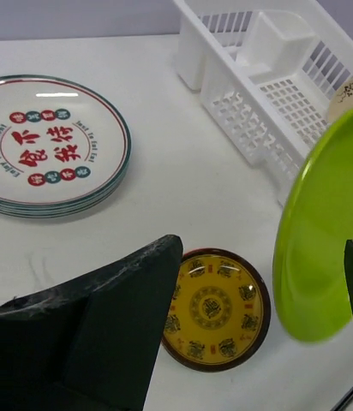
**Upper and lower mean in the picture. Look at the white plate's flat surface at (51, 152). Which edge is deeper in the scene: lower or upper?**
The upper edge.

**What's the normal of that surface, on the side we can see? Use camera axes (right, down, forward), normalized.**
(0.18, -0.48, -0.86)

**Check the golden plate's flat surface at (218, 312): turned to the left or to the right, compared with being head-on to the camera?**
To the right.

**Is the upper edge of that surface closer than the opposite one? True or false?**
False.

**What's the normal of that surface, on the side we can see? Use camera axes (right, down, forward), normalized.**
(0.18, -0.48, -0.86)

